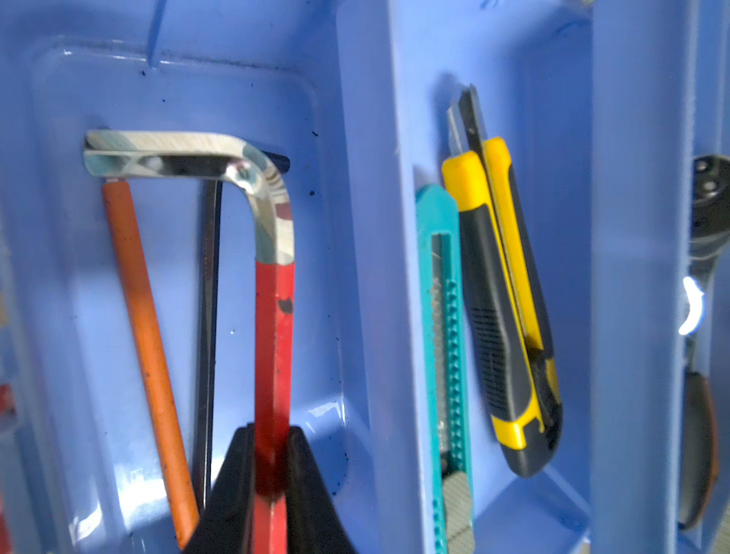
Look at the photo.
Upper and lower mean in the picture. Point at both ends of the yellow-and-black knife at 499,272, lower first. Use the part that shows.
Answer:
542,480 and 461,90
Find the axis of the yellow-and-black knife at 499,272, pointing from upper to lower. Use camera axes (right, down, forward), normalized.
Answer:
(0.27, 0.92, 0.29)
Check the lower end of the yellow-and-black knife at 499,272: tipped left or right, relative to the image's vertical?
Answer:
right
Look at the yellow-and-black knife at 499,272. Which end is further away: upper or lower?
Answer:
lower
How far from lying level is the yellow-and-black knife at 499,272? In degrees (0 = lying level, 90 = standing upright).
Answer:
3°
